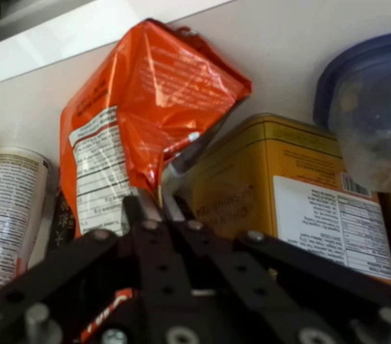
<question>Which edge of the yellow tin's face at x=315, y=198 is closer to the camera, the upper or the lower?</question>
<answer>lower</answer>
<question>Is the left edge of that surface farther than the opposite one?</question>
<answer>no</answer>
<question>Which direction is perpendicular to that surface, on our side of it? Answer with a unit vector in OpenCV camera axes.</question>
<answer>(0.44, -0.37, -0.82)</answer>
